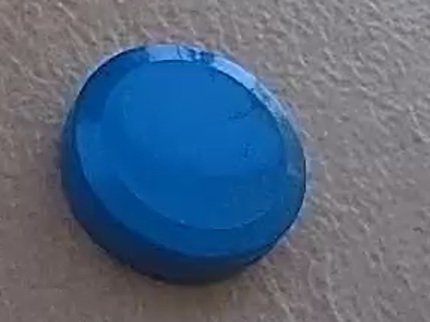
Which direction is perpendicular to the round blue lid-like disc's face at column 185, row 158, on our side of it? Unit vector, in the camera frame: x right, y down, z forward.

(0.36, -0.45, -0.82)

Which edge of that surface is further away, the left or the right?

right

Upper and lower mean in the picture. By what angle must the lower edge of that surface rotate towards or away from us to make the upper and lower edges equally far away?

turn it away from us by 29°

